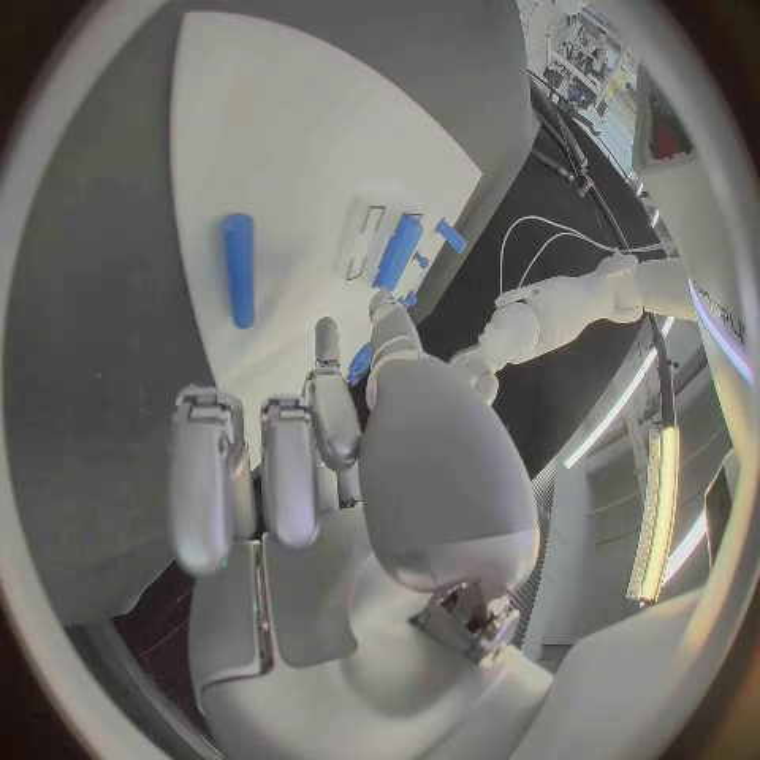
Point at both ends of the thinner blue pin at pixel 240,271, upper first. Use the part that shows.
239,213 and 244,327
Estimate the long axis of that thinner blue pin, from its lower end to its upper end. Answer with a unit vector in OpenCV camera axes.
(0.37, -0.55, -0.75)
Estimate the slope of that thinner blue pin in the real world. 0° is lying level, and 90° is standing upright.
2°
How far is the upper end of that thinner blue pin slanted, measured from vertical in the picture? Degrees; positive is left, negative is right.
3
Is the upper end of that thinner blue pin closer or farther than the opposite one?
closer
